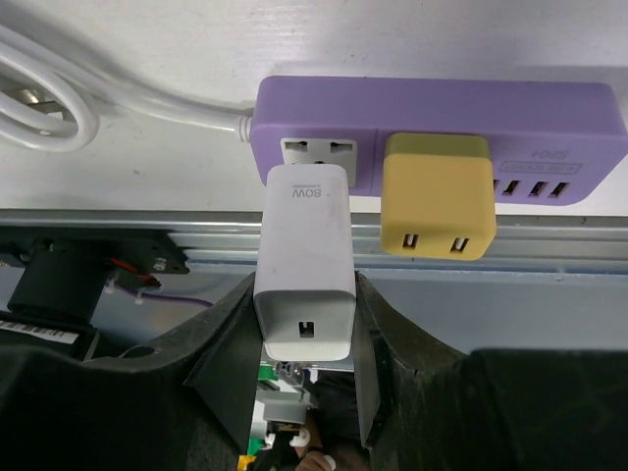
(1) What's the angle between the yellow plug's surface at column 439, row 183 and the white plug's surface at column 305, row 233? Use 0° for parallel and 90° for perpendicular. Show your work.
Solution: Normal (right, down, forward): x=-0.09, y=-0.47, z=-0.88
Other normal: x=-0.01, y=-0.57, z=-0.82
Result: 8 degrees
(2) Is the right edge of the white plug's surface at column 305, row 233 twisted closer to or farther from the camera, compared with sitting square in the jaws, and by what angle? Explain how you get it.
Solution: Normal (right, down, forward): x=-0.01, y=-0.57, z=-0.82
Line between the fingertips: x=1.00, y=0.00, z=-0.03
Result: 1 degree farther from the camera
